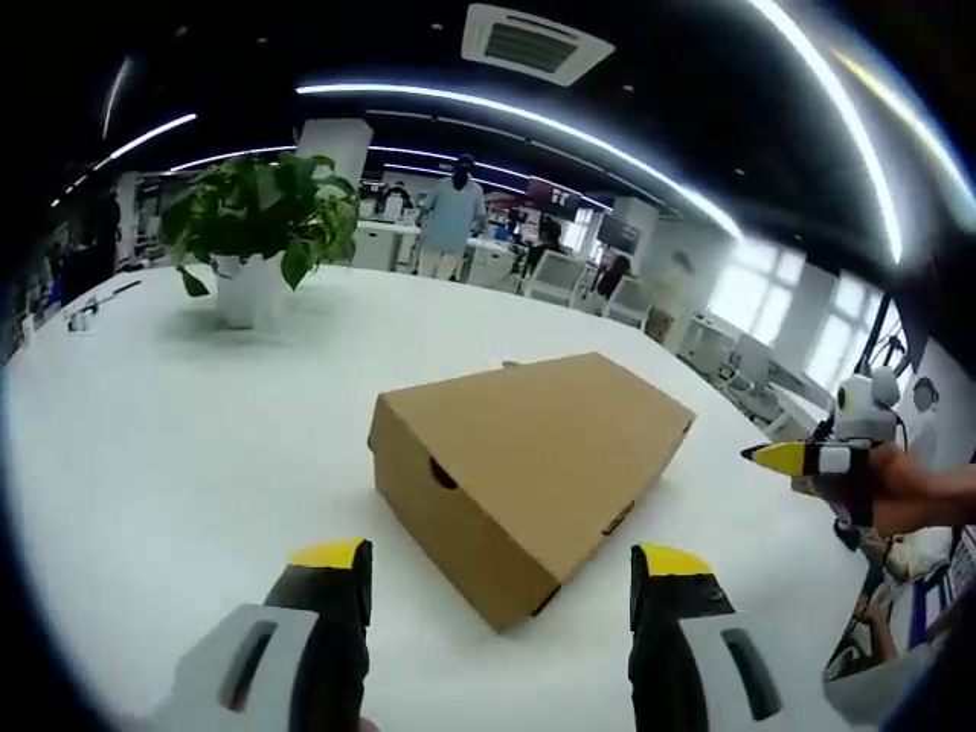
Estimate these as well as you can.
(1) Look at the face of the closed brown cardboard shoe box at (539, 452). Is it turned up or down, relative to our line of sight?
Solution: up
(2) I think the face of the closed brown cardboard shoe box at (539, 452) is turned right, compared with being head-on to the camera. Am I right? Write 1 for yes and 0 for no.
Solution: 1
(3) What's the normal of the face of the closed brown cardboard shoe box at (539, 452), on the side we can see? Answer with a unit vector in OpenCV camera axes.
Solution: (0.24, -0.88, -0.42)
